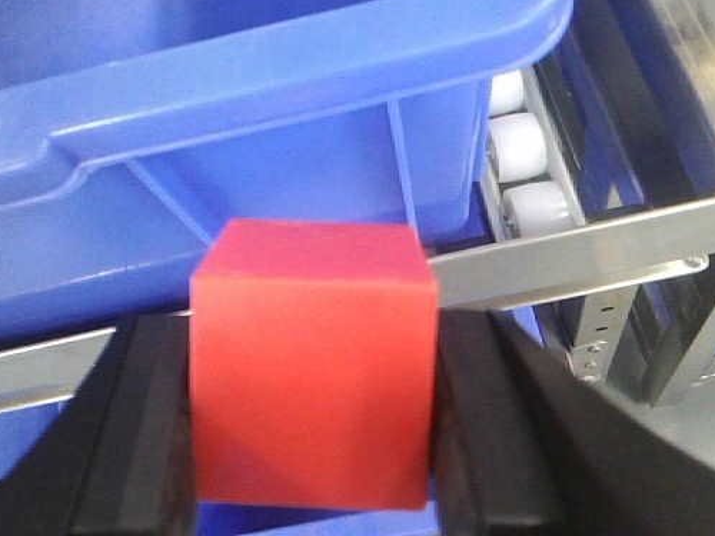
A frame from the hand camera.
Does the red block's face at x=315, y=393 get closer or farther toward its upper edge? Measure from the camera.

closer

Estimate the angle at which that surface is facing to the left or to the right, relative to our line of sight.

1 degree right

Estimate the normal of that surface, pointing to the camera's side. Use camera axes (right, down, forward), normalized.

(0.07, 0.29, -0.95)

